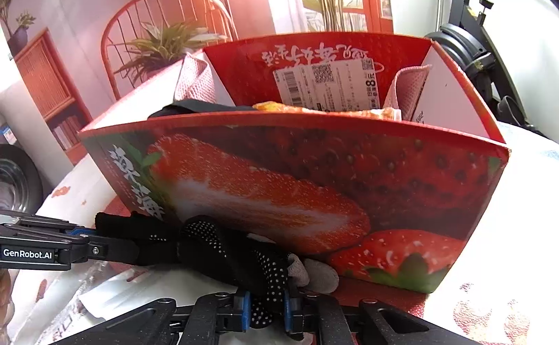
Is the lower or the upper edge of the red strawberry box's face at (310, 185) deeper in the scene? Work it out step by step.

Normal (right, down, forward): [-0.36, 0.63, -0.69]
Result: Lower.

